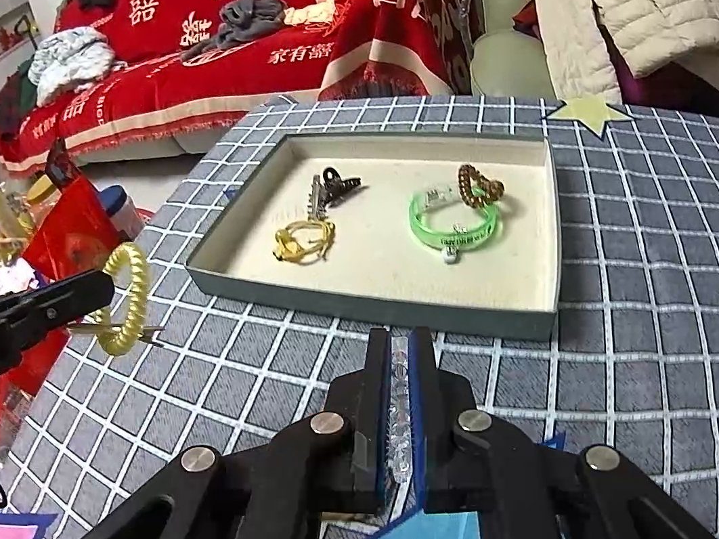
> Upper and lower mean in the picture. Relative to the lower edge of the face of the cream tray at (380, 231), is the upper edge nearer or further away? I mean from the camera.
further away
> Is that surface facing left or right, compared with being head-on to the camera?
left
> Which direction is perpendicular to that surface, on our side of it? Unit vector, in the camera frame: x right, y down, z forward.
x=-0.20, y=-0.66, z=-0.73
